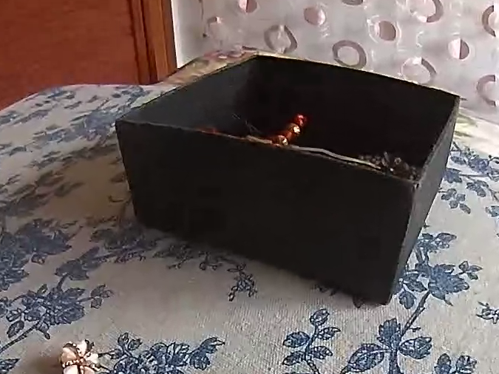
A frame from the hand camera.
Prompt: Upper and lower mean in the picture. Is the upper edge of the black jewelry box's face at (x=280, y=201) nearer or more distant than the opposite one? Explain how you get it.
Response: Normal (right, down, forward): (-0.48, 0.45, -0.75)
Result: nearer

